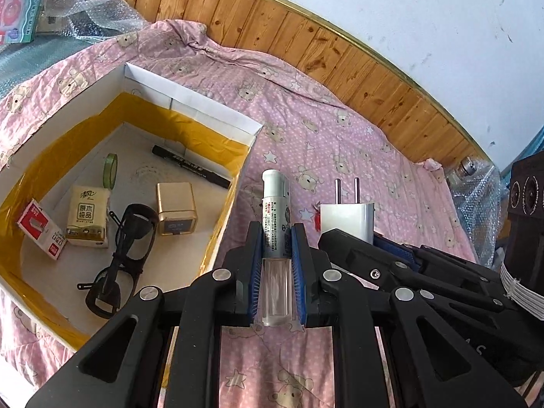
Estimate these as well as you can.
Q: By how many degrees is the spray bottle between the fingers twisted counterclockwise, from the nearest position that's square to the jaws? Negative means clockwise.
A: 0
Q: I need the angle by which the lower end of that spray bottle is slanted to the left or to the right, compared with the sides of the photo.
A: 0 deg
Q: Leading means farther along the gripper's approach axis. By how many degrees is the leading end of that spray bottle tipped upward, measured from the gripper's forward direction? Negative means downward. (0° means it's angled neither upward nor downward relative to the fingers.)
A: 50
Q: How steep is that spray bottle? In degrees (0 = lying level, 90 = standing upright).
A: 16 deg
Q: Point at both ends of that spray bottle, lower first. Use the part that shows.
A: (276, 325) and (277, 169)
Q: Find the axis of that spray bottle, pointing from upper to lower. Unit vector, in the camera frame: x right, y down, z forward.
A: [-0.01, 0.96, -0.27]
